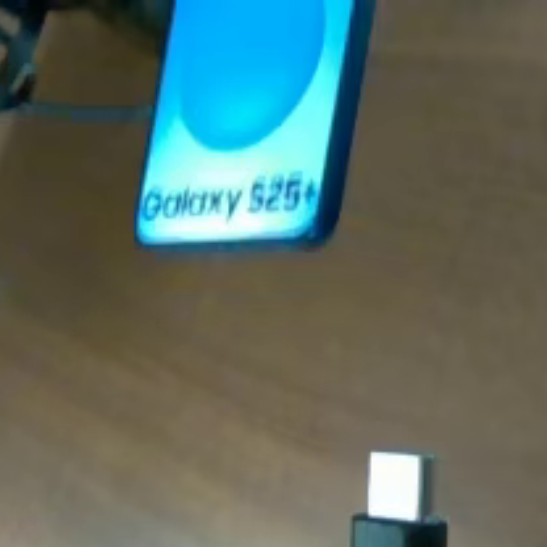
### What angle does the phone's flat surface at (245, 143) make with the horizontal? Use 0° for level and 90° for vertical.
9 degrees

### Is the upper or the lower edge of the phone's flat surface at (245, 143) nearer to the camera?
lower

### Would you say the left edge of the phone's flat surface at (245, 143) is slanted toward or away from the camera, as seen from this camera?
away

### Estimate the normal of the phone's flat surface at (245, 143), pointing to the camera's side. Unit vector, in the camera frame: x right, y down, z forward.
x=-0.63, y=-0.25, z=-0.74

